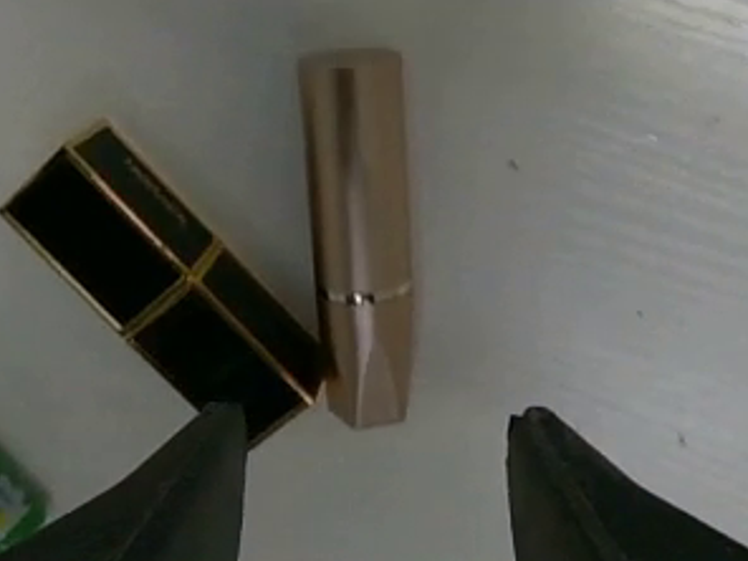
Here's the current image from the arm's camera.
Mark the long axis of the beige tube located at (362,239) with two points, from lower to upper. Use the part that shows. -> (373,425) and (352,50)
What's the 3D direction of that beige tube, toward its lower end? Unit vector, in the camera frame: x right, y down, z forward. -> [0.05, 0.92, 0.38]
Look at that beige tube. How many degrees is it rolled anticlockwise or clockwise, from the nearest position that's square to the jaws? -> anticlockwise by 3 degrees
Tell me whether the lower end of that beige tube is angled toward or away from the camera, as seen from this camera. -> away from the camera
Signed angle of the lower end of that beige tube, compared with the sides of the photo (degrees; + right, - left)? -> 3
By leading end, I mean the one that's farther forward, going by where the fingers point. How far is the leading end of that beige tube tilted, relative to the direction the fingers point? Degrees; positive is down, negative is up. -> -63
